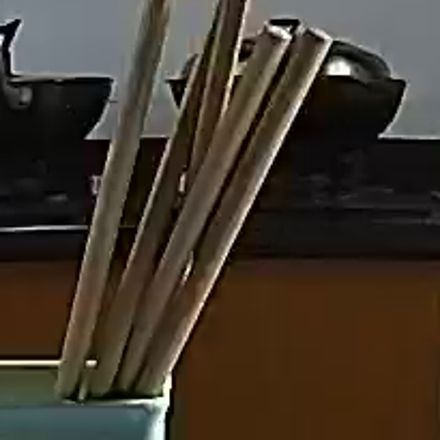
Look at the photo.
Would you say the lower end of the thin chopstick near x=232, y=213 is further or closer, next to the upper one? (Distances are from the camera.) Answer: further
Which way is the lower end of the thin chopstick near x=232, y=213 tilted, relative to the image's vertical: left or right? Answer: left
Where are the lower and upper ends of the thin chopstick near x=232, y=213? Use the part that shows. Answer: x=146, y=396 and x=319, y=31
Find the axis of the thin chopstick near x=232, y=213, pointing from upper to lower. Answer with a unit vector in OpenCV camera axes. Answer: x=-0.40, y=0.85, z=0.34
